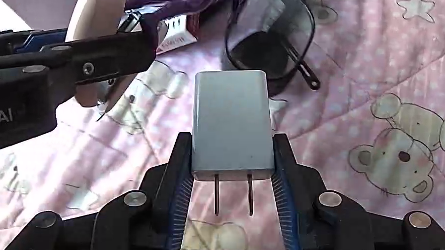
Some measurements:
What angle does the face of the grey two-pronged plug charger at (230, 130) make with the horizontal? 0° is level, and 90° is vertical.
11°
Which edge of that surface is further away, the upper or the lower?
Upper
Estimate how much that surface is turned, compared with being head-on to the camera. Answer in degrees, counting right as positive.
-3
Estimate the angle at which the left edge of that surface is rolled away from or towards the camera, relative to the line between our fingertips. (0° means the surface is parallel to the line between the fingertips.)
3° away
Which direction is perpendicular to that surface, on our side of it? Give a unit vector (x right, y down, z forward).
(-0.08, -0.34, -0.94)
